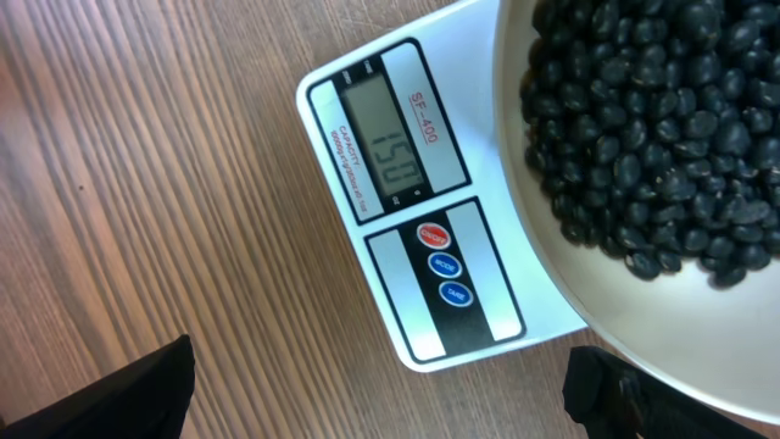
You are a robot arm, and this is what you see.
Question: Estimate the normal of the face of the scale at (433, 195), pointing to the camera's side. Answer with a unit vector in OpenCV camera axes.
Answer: (-0.18, 0.16, -0.97)

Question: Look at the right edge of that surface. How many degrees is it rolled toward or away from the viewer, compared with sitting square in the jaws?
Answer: Toward by 11 degrees.

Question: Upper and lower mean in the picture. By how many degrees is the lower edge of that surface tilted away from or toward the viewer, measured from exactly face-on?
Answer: Away by 6 degrees.

